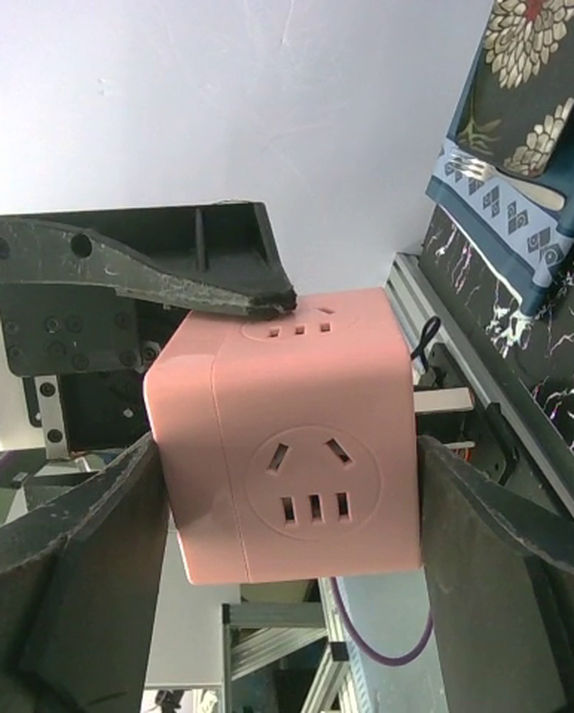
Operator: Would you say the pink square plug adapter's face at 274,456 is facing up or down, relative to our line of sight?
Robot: Down
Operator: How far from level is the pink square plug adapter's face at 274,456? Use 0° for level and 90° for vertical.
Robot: 77°
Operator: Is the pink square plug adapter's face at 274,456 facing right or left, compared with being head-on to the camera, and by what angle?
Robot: 5° left
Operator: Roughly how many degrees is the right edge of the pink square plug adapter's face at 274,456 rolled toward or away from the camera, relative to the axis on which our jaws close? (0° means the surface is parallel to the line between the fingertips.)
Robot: 2° toward
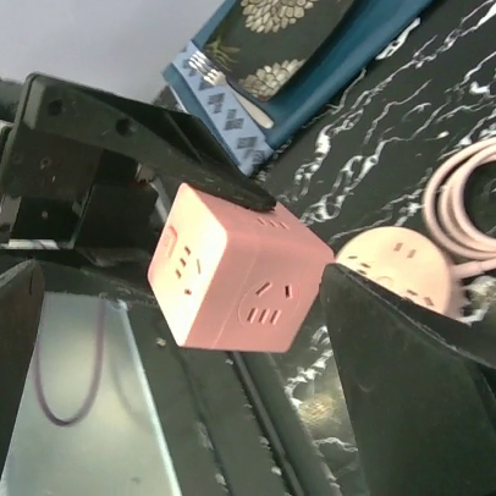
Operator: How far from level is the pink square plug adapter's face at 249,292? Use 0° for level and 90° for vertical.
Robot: 77°
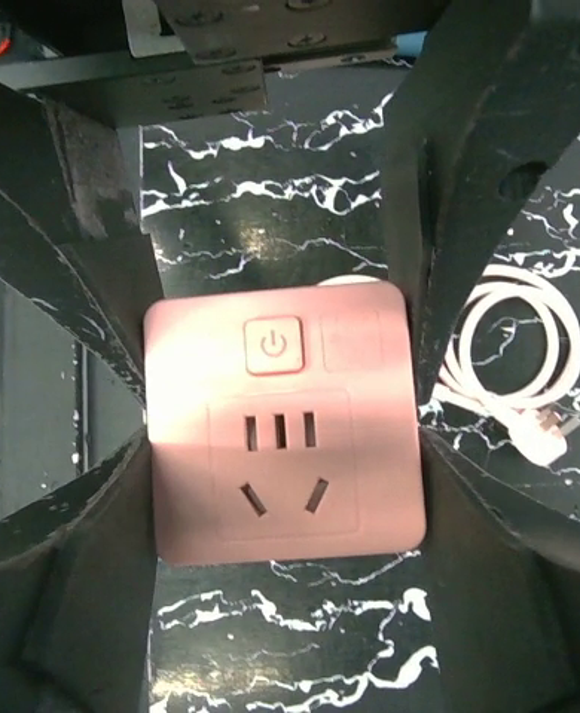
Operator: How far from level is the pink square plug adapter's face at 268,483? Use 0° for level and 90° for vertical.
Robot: 8°
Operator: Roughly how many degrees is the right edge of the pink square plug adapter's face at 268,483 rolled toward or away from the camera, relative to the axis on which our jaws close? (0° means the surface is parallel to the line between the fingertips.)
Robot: 4° toward
